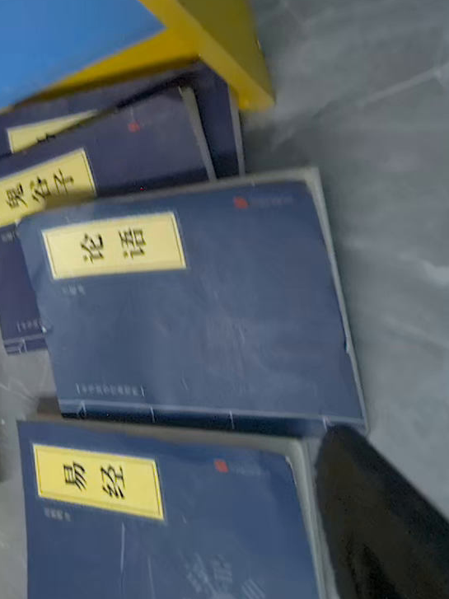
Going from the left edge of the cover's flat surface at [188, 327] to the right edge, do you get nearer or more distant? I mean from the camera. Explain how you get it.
Normal (right, down, forward): x=-0.31, y=0.32, z=-0.90
Result: nearer
